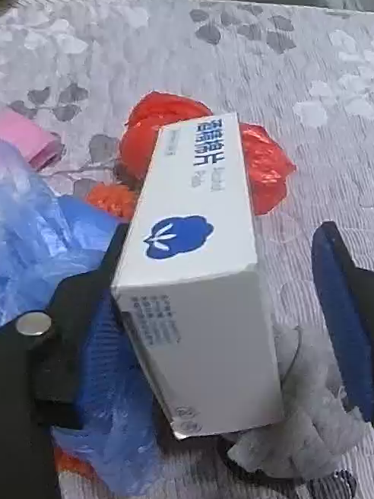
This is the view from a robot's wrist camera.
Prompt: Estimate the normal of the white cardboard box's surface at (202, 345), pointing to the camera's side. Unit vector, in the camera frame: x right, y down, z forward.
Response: [-0.02, 0.54, -0.84]

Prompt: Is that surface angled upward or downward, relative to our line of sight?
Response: Down

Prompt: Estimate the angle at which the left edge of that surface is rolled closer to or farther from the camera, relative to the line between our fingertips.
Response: 2 deg closer

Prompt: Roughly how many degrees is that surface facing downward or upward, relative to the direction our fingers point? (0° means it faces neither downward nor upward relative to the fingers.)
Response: 1 deg down

